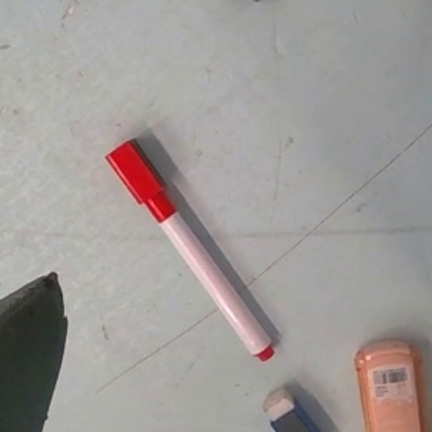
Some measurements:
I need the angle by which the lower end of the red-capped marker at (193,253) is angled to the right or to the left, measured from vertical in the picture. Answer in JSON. {"direction": "right", "degrees": 36}
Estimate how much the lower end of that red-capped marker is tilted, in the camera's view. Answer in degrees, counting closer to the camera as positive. -10
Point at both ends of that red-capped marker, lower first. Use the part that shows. (269,358) and (117,147)
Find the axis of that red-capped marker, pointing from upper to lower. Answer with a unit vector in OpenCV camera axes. x=0.57, y=0.81, z=0.14
